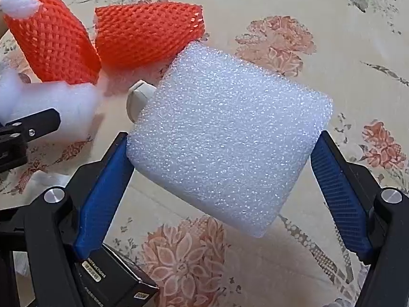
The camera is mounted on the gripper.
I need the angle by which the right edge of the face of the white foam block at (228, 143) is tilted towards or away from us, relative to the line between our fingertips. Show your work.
Normal (right, down, forward): x=-0.11, y=-0.27, z=-0.96
Line between the fingertips: x=1.00, y=0.01, z=-0.06
Result: 3° towards us.

